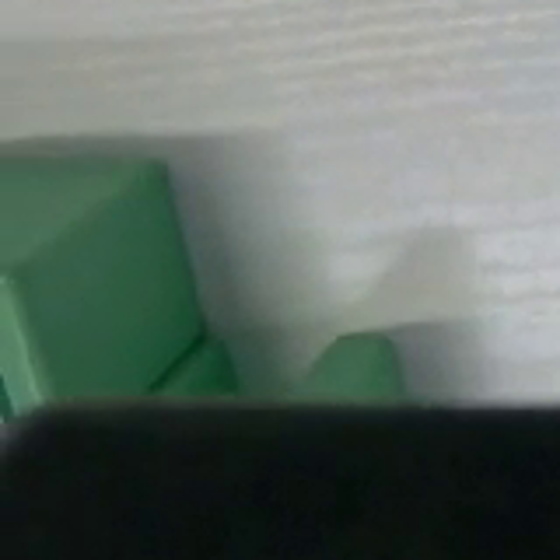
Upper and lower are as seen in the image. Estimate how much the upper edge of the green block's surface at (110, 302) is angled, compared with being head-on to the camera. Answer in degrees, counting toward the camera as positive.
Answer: 6
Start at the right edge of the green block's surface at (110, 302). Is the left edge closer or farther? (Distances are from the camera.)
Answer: Closer
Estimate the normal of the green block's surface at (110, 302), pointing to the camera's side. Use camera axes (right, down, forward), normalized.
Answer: x=0.86, y=0.05, z=-0.50
